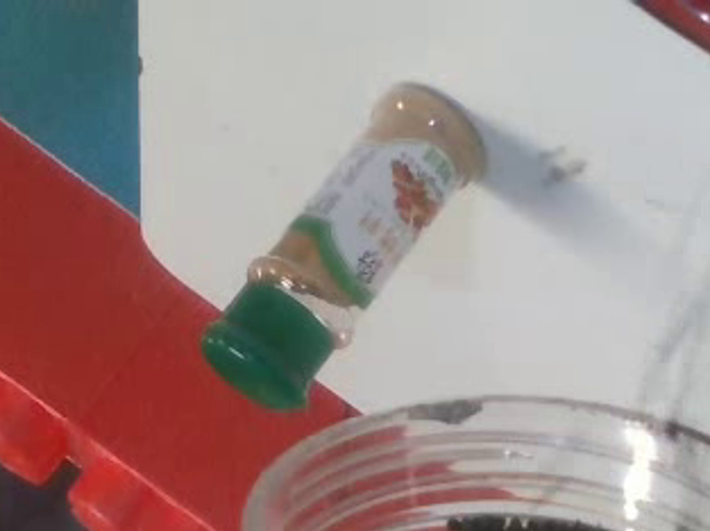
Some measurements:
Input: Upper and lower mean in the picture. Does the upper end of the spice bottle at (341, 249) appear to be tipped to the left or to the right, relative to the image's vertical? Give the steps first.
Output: Ends: upper (452, 102); lower (236, 387)
Result: to the right
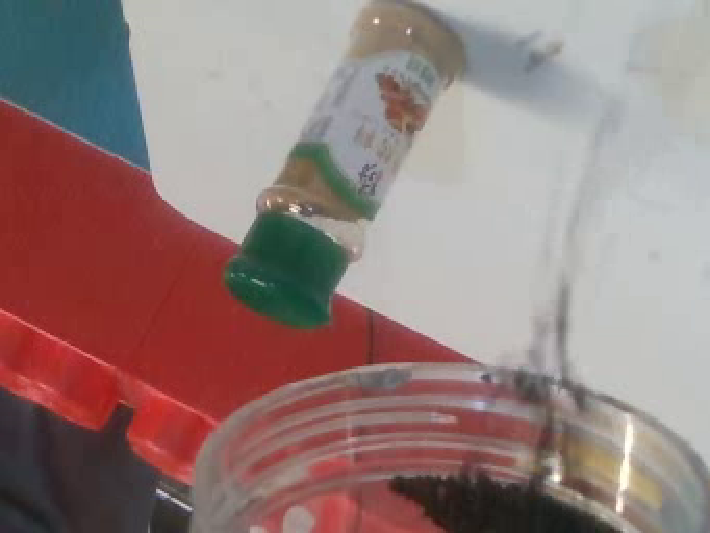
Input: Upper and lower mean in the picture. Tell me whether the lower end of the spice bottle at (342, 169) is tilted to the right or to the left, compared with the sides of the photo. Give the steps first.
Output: Ends: lower (266, 316); upper (425, 10)
Result: to the left
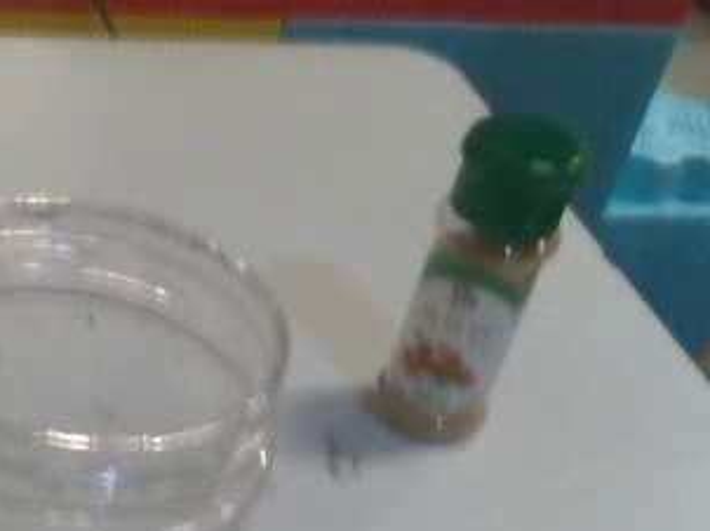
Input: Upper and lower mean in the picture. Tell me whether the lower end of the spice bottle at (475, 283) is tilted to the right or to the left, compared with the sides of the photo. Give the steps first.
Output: Ends: lower (418, 437); upper (536, 119)
Result: to the left
